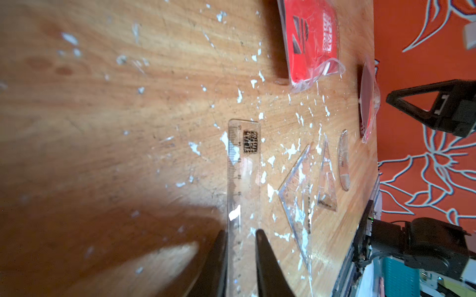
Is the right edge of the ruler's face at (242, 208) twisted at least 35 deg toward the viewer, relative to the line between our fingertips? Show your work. Normal (right, down, forward): (0.69, 0.02, -0.73)
Line between the fingertips: (1.00, 0.00, -0.02)
Result: no
